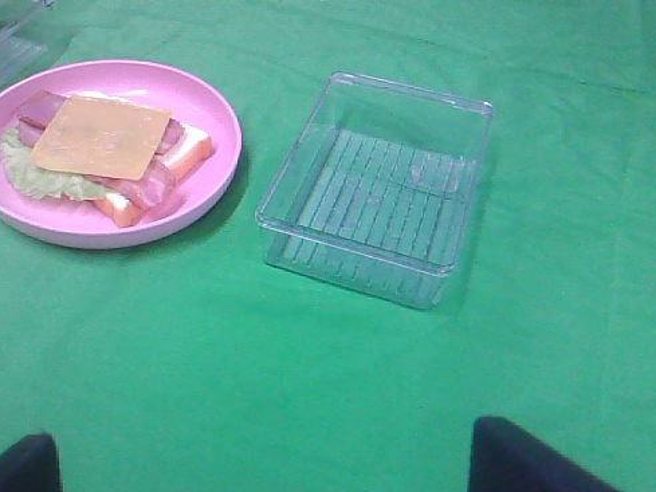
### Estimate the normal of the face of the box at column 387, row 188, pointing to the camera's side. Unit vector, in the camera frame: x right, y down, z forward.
(0.12, -0.69, -0.71)

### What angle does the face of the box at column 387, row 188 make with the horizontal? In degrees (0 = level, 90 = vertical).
0°.

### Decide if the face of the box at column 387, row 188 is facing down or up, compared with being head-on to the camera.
Up.

